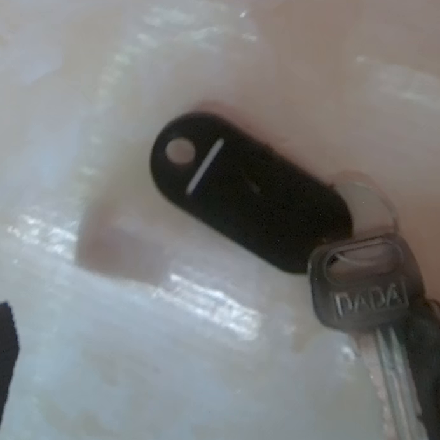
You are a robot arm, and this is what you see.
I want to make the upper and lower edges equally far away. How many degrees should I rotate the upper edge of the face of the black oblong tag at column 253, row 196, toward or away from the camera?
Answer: turn it 20 degrees away from the camera
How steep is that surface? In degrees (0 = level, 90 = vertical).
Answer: 3 degrees
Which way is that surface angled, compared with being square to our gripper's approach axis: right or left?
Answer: left
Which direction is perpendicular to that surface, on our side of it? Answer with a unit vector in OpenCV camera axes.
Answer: [-0.17, 0.38, -0.91]
